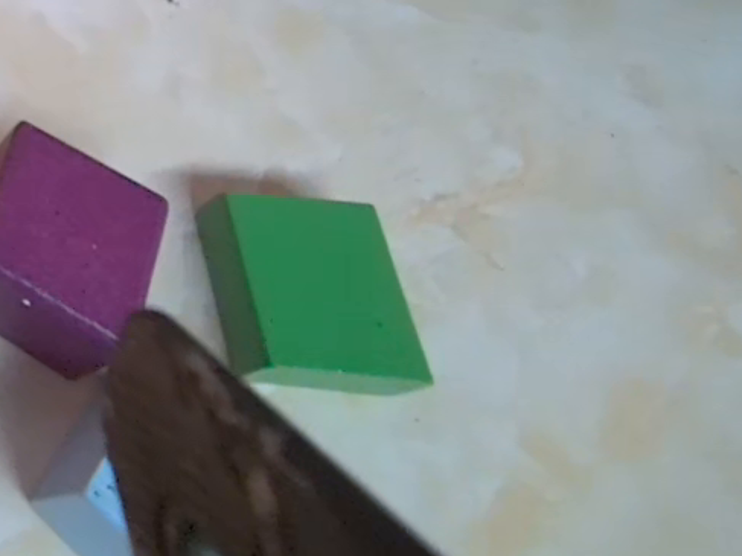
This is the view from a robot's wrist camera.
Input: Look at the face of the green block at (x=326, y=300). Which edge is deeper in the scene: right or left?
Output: right
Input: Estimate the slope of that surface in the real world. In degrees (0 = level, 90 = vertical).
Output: 2°
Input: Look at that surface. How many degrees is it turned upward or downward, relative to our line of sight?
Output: up by 16°
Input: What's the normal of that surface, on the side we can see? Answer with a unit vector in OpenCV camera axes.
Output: (0.46, -0.27, -0.84)
